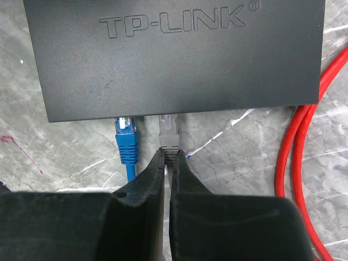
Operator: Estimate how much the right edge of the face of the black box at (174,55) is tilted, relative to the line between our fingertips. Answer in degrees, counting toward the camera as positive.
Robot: 1
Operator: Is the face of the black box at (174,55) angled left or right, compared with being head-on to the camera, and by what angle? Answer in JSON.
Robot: {"direction": "left", "degrees": 3}
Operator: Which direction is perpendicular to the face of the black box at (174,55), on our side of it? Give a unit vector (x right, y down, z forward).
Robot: (-0.05, 0.22, -0.97)
